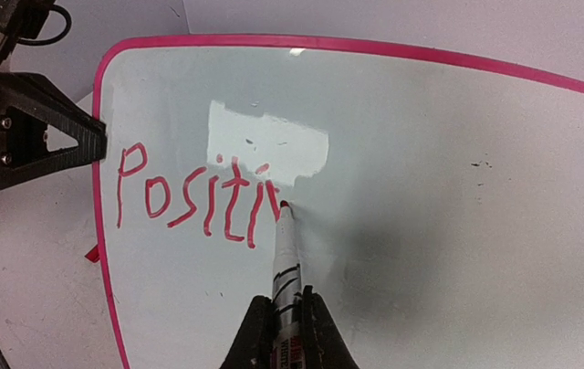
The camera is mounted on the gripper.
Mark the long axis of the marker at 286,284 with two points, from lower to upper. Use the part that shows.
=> 289,368 and 284,200
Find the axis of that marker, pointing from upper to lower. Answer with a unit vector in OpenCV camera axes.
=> [0.03, 0.41, -0.91]
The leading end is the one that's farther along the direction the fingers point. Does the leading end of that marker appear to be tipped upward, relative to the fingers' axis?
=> No.
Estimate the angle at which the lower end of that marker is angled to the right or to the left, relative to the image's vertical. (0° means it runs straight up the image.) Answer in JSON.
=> {"direction": "right", "degrees": 2}
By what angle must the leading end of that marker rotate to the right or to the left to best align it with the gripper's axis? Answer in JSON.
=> {"turn": "right", "degrees": 1}
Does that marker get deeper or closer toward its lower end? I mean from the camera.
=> Closer.
